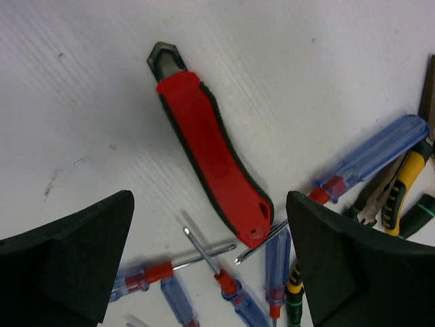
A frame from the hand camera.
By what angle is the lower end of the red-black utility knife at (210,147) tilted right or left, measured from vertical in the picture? right by 28 degrees
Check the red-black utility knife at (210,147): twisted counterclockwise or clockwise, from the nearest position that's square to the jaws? counterclockwise
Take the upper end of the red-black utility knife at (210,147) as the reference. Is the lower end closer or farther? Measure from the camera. farther
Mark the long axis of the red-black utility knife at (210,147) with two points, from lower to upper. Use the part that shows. (261,244) and (155,44)
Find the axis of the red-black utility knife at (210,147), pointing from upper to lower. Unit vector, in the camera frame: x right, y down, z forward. (0.44, 0.83, 0.35)
